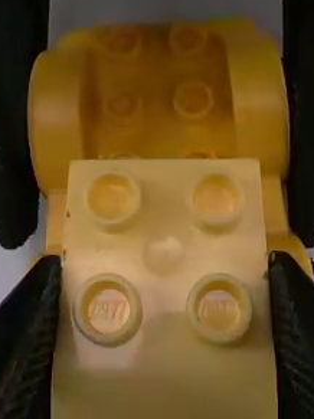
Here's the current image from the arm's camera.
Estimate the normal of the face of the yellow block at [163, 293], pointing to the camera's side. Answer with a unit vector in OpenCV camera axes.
(-0.04, -0.25, -0.97)
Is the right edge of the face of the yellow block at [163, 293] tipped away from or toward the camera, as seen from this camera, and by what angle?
toward the camera by 2°
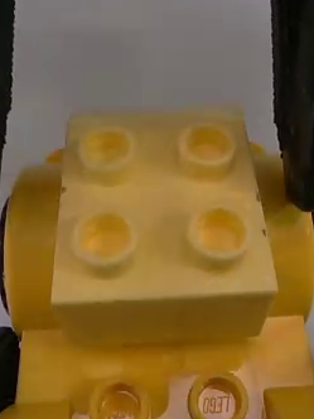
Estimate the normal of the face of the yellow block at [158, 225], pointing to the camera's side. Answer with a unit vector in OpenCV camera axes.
(-0.02, -0.49, -0.87)
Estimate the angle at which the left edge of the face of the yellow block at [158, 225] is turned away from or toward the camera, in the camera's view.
away from the camera by 1°
